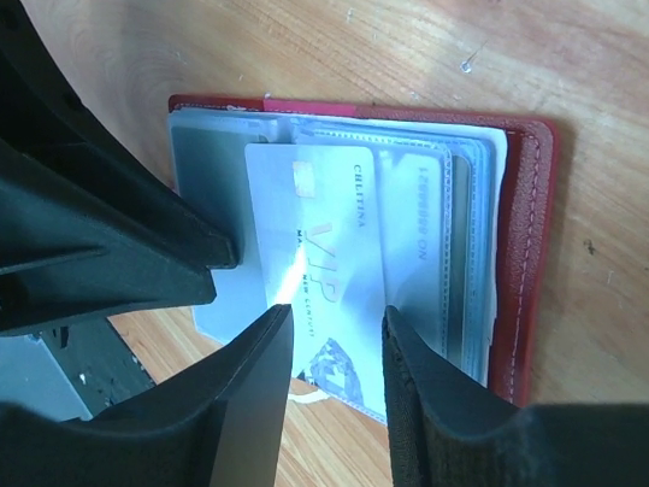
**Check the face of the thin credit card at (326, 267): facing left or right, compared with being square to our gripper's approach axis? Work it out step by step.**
Normal (right, down, forward): (-0.66, 0.29, -0.70)
Fingers: (0.04, -0.75, 0.66)
Result: left

